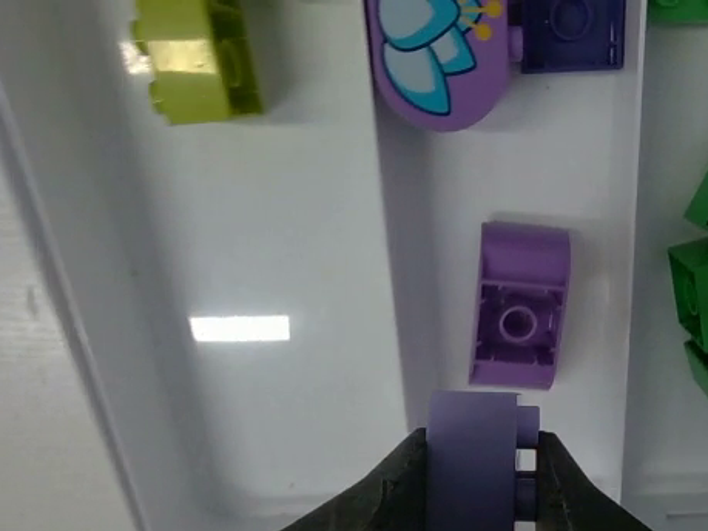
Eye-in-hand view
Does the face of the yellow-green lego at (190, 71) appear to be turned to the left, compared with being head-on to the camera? yes
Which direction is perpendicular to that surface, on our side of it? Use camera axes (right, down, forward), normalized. (-0.22, 0.26, -0.94)
